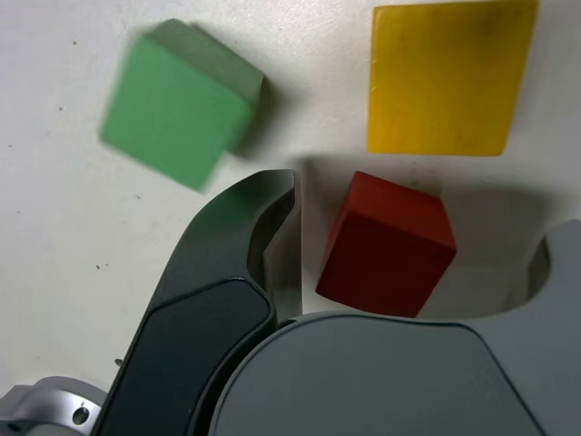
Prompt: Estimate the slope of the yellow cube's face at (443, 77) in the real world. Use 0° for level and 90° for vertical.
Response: 1 degree

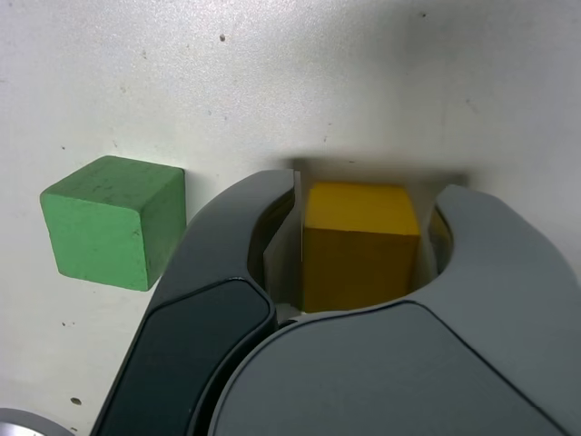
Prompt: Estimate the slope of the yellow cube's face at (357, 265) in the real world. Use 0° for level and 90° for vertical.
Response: 8 degrees

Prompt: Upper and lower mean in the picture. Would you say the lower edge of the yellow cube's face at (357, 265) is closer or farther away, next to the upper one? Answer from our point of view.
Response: farther away

